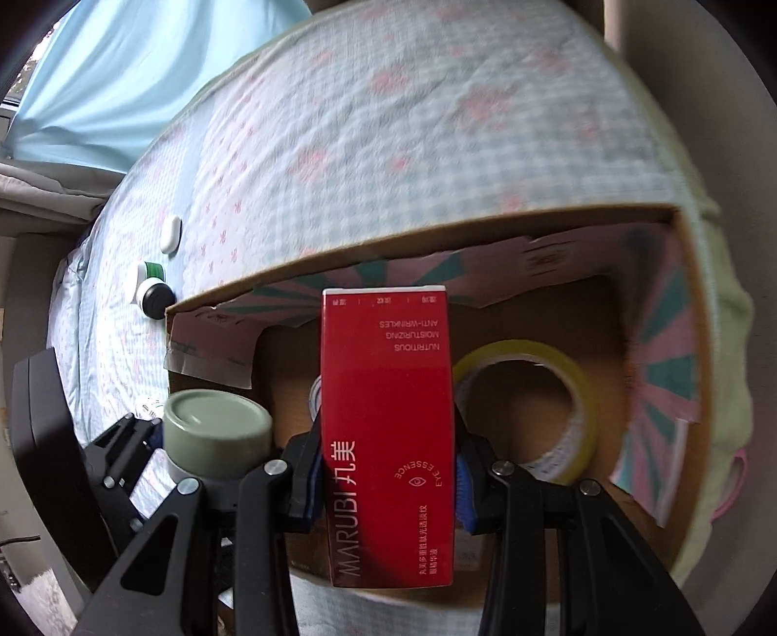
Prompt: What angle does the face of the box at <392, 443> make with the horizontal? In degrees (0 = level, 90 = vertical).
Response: 26 degrees

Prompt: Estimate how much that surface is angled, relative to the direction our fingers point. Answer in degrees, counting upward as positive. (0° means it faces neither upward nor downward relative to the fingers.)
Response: 29

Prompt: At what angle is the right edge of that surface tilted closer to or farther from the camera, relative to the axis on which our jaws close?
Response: 0 degrees

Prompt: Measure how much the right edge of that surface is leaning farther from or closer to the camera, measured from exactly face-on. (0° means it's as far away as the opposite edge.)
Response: 1 degree farther

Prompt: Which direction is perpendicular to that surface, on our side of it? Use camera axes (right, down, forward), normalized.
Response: (0.00, -0.30, -0.95)

